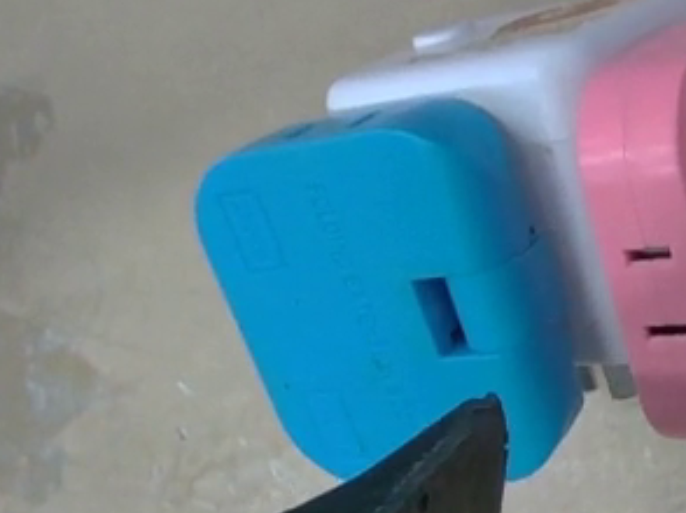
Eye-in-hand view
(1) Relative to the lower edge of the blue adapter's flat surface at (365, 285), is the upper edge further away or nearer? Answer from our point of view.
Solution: Nearer
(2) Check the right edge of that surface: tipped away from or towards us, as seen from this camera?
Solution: Towards
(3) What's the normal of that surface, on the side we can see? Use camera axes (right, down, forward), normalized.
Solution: [-0.53, 0.40, -0.74]
